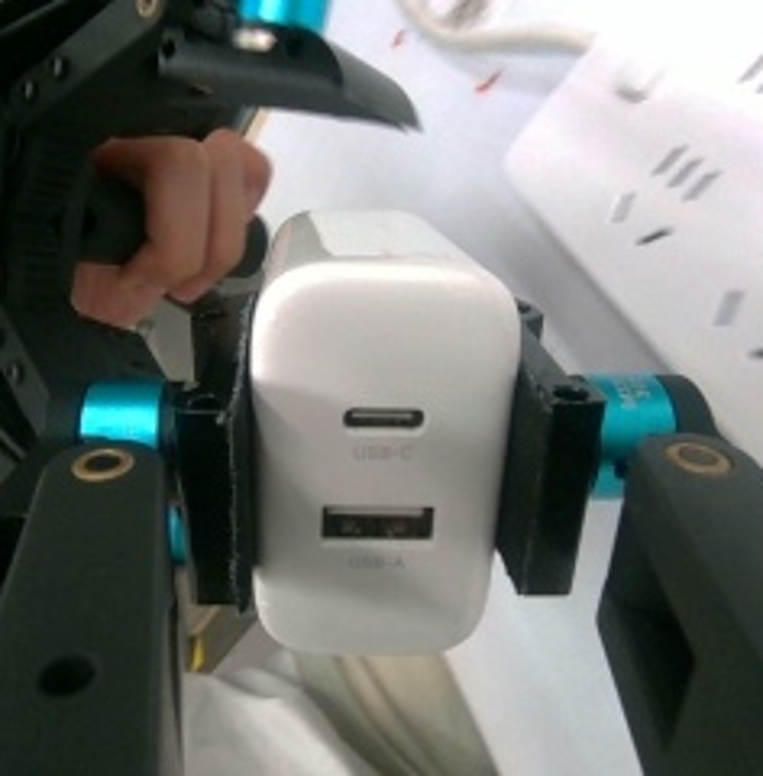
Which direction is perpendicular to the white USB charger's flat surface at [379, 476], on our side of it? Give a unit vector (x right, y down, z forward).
x=0.10, y=0.36, z=-0.93
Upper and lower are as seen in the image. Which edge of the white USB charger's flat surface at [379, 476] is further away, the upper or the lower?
the lower edge
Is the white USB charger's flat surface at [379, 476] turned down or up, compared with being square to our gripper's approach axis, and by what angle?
down by 3 degrees
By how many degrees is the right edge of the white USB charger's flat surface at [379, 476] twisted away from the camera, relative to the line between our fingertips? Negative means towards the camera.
0
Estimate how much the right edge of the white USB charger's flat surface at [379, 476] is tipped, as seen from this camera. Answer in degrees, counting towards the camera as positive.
-6
